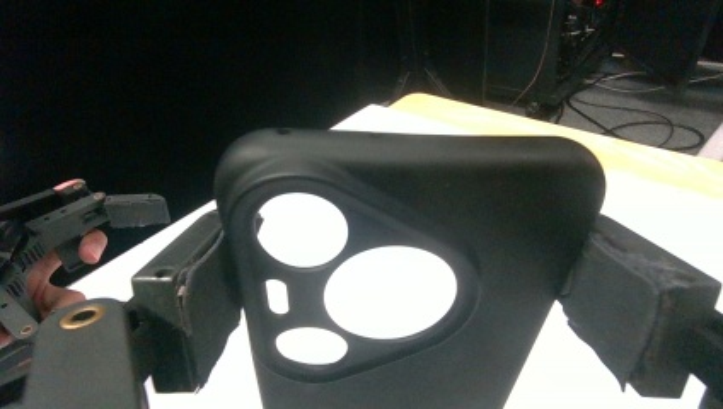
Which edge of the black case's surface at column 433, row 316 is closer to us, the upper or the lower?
Upper.
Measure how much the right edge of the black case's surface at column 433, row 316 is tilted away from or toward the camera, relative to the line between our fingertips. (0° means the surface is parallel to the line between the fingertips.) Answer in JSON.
{"direction": "away", "degrees": 1}
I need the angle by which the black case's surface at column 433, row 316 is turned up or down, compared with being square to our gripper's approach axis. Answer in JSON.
{"direction": "down", "degrees": 8}
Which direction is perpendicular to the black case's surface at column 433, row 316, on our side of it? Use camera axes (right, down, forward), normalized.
(0.02, 0.44, -0.90)
